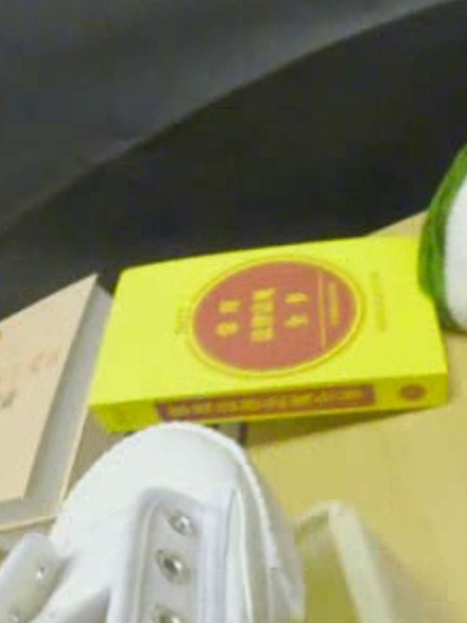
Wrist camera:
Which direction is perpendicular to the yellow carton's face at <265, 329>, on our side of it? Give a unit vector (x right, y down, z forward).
[-0.23, -0.68, -0.69]
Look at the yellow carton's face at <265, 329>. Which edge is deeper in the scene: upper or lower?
upper
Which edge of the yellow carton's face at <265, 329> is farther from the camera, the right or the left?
left
